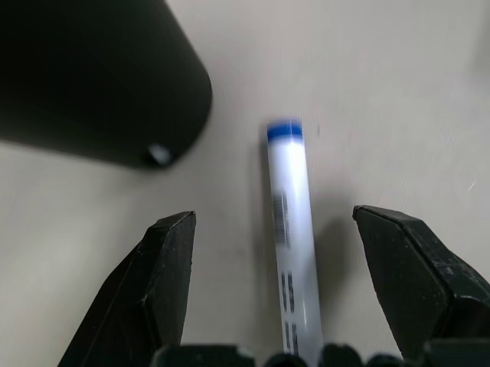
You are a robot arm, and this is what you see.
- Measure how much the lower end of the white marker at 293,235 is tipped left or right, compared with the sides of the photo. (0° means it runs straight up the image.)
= 6 deg right.
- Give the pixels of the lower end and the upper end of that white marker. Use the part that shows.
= 305,366 and 281,120
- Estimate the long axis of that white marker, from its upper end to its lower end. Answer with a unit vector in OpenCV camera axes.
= x=0.07, y=0.97, z=-0.22
